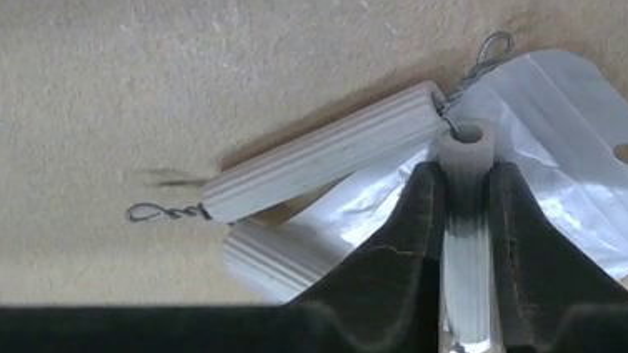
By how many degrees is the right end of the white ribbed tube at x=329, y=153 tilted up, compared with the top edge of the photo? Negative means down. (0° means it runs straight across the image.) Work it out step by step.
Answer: Ends: right x=443, y=101; left x=206, y=209
Result: 25
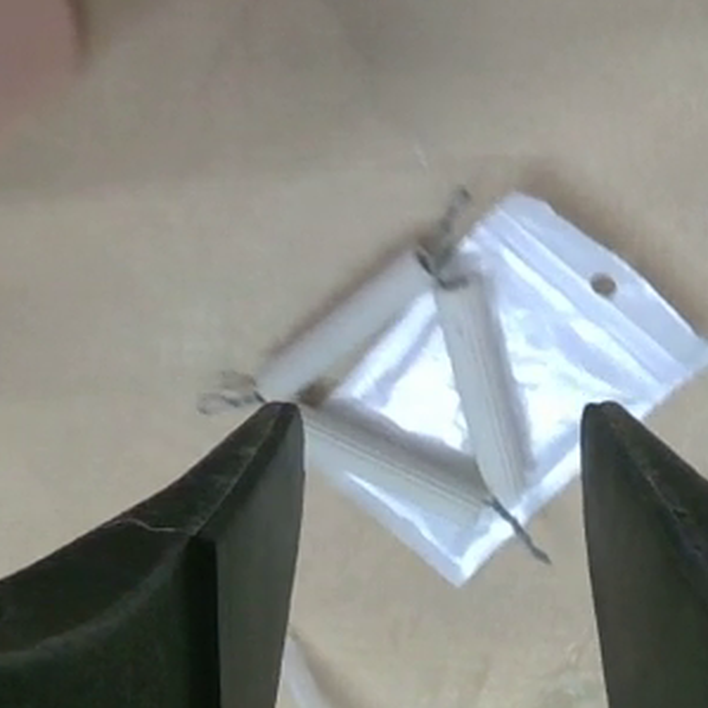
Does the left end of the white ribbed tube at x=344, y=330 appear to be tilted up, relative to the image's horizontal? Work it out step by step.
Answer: Ends: left x=260, y=395; right x=426, y=266
Result: no
